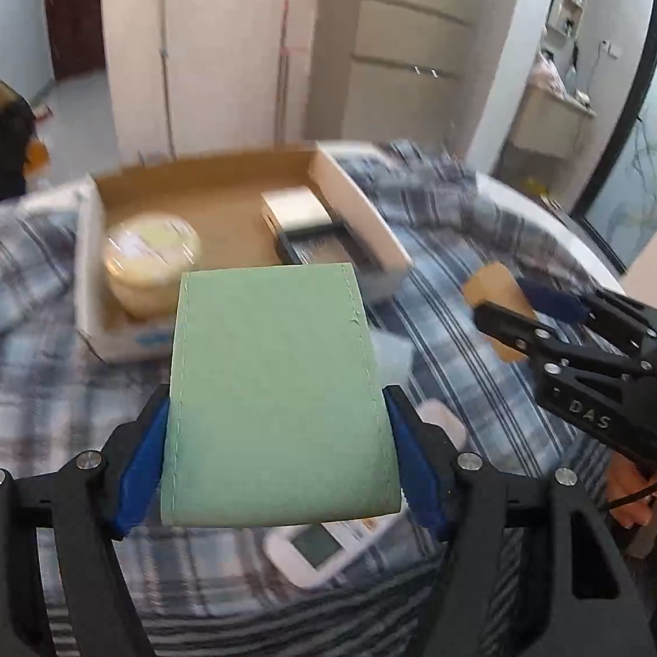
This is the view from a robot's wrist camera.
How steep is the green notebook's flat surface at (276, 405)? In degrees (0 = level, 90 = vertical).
6 degrees

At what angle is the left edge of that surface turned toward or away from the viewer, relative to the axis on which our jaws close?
away from the viewer by 1 degree

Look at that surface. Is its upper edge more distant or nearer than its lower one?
more distant

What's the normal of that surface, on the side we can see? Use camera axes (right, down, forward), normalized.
[0.10, -0.54, -0.84]

